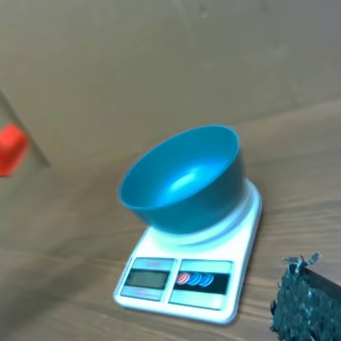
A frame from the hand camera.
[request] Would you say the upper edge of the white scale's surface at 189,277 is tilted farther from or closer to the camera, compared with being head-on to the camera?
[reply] farther from the camera
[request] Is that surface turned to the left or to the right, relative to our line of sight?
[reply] to the left
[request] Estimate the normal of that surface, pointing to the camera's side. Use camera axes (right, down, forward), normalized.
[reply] (-0.48, -0.71, -0.52)
